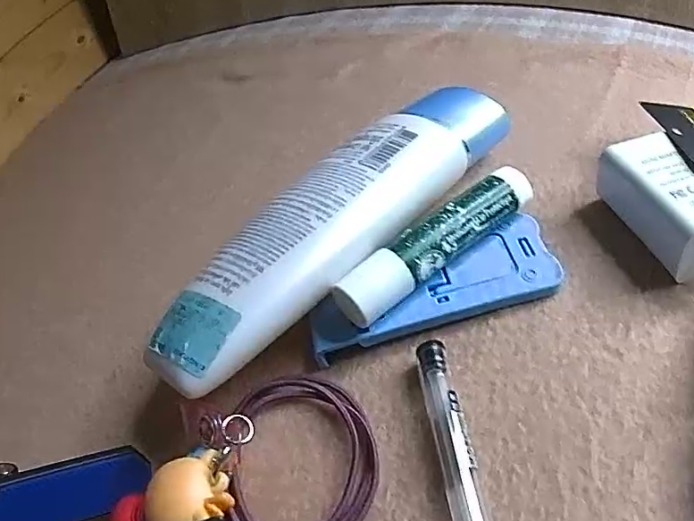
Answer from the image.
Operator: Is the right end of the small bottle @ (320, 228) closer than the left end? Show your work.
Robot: Ends: right (493, 95); left (168, 385)
Axis, left to right (right, down, forward): (0.67, -0.64, 0.39)
Result: no
